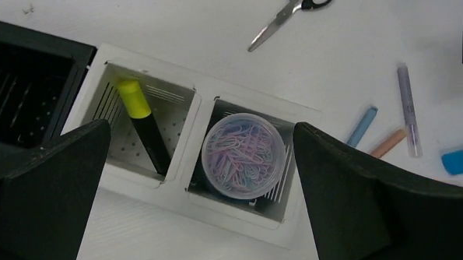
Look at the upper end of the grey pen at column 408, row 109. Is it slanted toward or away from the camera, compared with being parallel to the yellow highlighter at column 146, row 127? away
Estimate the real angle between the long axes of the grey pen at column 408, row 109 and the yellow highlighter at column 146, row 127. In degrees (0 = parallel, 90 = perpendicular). 44°
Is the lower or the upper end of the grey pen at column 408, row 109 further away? upper
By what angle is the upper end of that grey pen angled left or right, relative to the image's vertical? left by 9°
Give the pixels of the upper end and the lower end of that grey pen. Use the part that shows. column 401, row 63 and column 416, row 156
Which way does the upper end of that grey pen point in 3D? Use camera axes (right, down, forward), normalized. x=-0.01, y=-0.99, z=0.13
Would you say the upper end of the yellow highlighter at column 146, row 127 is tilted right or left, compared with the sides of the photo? left
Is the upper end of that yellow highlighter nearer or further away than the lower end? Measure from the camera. nearer
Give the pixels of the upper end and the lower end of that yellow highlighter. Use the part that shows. column 125, row 80 and column 167, row 173
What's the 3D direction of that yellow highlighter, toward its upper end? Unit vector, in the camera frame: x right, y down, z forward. x=-0.24, y=-0.79, z=-0.56
